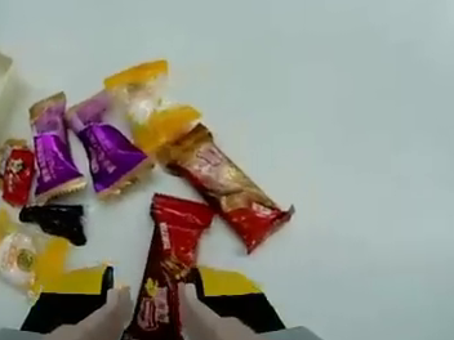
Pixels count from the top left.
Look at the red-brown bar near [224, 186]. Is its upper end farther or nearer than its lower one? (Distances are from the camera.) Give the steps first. Ends: upper [175, 135]; lower [272, 237]
Axis, lower to upper (right, down, forward): [-0.68, -0.68, 0.27]
Result: Farther
